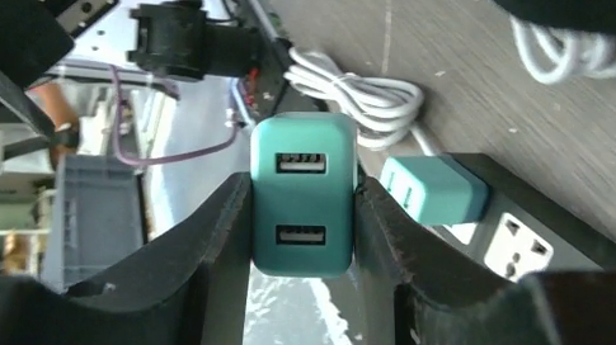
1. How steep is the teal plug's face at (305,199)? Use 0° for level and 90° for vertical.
59 degrees.
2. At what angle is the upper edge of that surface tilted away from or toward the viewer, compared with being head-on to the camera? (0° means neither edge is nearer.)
10 degrees toward.
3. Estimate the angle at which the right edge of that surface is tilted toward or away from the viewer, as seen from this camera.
3 degrees toward.
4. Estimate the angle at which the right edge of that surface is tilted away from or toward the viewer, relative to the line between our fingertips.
2 degrees toward.
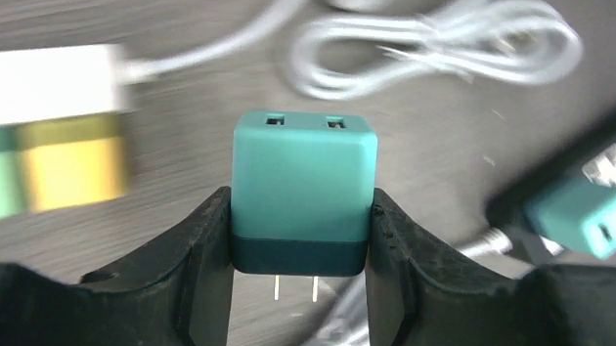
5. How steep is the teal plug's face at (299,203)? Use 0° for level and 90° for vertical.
17 degrees.
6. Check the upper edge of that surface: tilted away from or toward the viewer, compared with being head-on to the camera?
Toward.
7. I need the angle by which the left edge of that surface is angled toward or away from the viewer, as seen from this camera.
1 degree away.
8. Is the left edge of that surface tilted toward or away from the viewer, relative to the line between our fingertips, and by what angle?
1 degree away.
